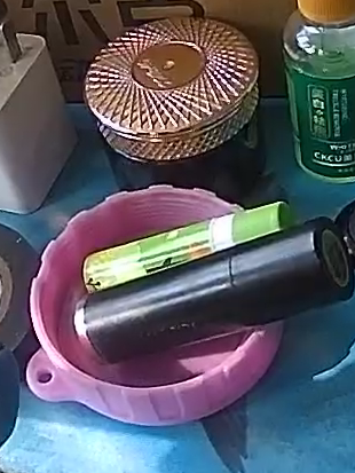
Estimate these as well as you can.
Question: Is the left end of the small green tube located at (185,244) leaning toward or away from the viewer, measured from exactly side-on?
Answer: Away.

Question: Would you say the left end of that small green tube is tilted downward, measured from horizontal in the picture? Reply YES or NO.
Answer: YES

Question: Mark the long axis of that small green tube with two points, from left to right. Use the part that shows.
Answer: (81,277) and (290,210)

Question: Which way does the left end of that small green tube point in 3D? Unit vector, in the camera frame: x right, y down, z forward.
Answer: [-0.84, 0.28, 0.46]

